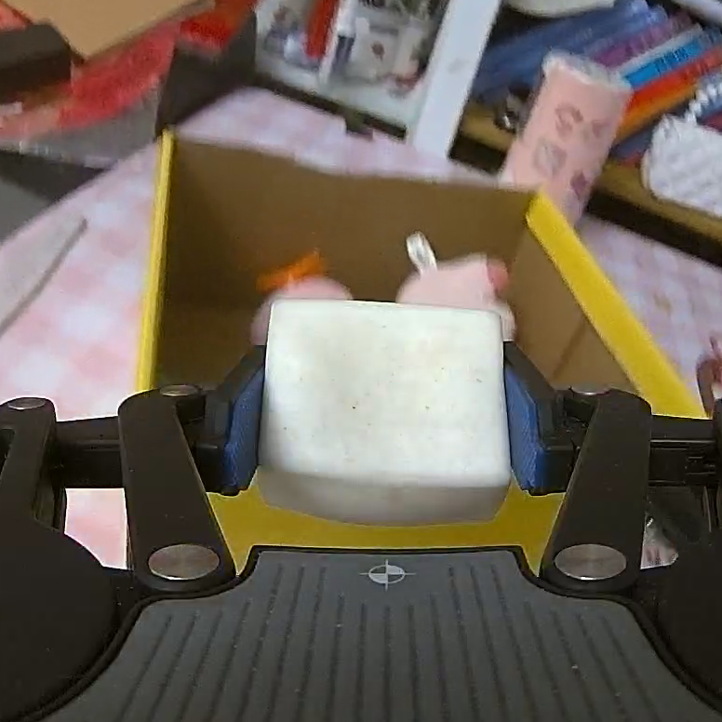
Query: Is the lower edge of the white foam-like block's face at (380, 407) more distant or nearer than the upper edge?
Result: Nearer.
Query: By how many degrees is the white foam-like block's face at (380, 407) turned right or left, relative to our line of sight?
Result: 0°.
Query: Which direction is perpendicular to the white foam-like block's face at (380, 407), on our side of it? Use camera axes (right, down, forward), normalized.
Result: (-0.02, -0.43, -0.90)
